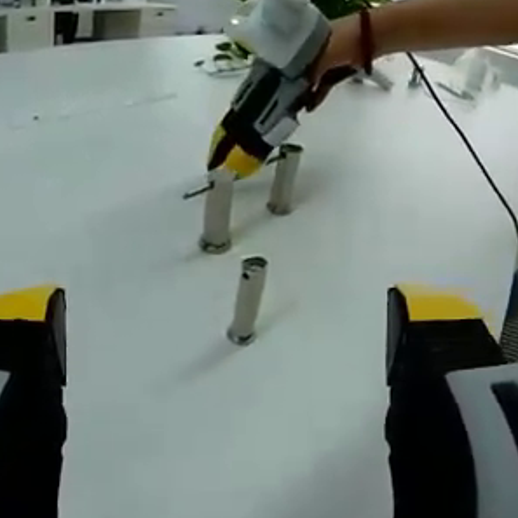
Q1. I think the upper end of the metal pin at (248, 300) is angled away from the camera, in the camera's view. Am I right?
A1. No.

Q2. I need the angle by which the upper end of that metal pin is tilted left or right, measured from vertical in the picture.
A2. 11° right.

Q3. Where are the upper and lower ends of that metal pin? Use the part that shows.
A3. (257, 256) and (239, 344)

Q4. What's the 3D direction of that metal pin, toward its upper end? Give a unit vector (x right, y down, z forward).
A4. (0.14, -0.75, -0.64)

